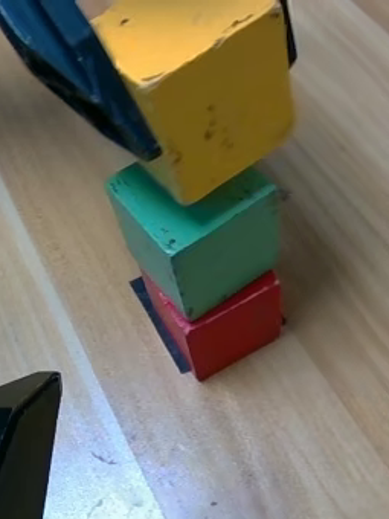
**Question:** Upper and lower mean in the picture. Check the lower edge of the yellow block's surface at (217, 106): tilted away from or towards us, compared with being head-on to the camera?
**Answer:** Away

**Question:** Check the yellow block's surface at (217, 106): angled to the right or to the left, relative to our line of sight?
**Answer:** Right

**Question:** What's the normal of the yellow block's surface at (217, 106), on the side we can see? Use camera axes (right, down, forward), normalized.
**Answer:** x=0.52, y=0.51, z=-0.69

